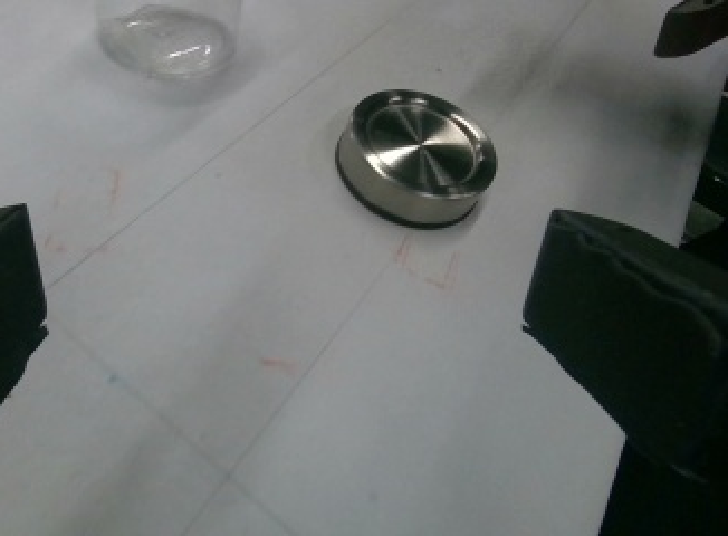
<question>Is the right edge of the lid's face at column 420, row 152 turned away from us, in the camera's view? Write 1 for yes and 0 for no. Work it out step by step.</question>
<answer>Normal (right, down, forward): x=0.35, y=-0.52, z=-0.78
Result: 1</answer>
